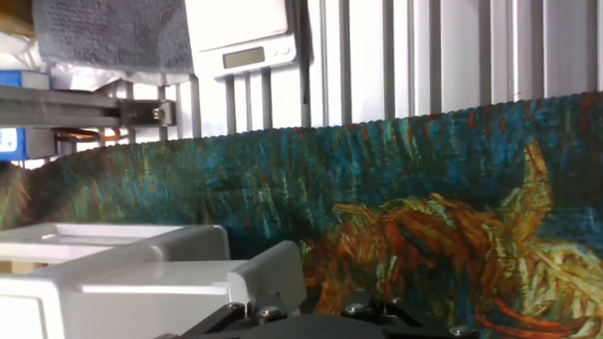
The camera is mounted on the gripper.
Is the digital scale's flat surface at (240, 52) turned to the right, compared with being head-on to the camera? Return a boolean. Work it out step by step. Normal (right, down, forward): [-0.30, 0.24, -0.92]
Result: false
